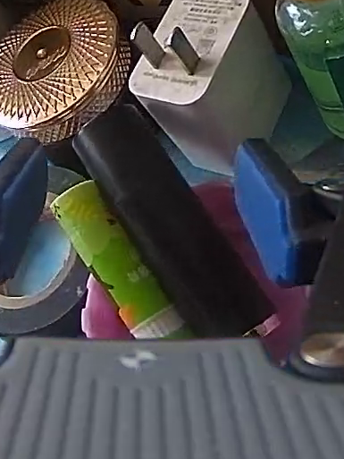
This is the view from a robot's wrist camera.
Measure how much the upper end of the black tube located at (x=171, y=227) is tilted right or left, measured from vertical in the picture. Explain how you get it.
Ends: upper (x=100, y=114); lower (x=245, y=338)
Result: 33° left

